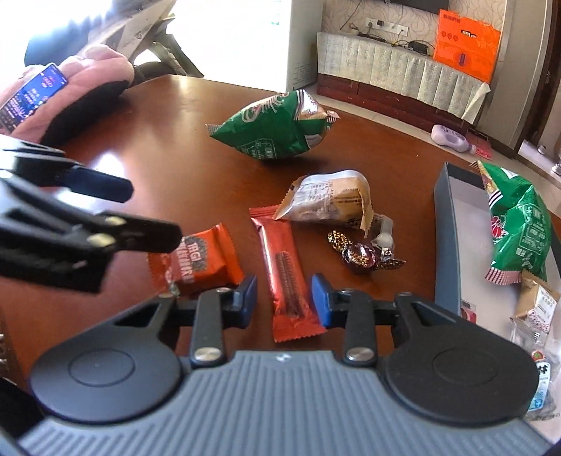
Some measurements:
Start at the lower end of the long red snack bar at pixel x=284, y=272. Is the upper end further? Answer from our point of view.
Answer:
yes
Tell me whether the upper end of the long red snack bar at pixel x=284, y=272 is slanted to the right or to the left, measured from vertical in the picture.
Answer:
left
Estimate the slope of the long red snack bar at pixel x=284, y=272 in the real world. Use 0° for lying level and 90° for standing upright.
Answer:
1 deg
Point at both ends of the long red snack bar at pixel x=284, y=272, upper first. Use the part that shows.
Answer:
x=267, y=204 and x=301, y=339
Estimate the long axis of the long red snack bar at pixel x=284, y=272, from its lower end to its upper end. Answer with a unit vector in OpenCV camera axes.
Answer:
(-0.19, -0.71, 0.67)
